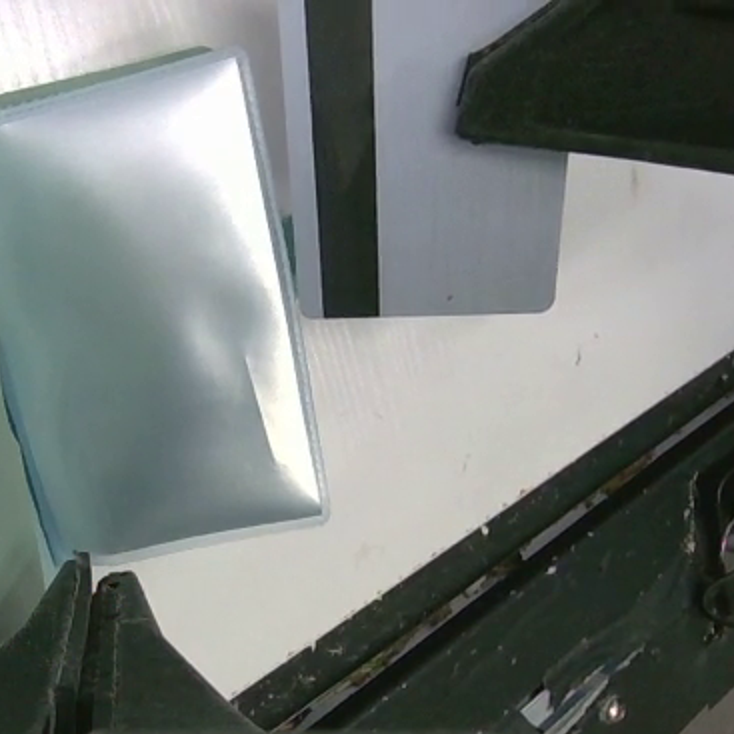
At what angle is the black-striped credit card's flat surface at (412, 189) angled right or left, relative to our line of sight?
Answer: Left by 2°.
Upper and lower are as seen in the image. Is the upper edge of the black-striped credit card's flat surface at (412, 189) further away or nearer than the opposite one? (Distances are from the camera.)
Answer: Nearer.
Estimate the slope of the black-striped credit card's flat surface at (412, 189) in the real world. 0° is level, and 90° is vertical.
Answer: 54°.
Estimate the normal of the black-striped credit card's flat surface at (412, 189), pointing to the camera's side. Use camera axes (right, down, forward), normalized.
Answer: x=-0.09, y=0.40, z=-0.91
